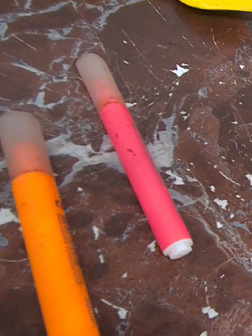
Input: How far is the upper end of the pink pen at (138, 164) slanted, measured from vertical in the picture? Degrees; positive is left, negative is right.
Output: 25
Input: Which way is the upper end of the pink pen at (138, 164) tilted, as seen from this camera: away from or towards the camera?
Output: away
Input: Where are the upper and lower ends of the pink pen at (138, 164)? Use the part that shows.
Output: (86, 53) and (181, 256)
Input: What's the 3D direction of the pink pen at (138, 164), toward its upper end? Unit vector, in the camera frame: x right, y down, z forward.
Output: x=-0.30, y=-0.82, z=0.49
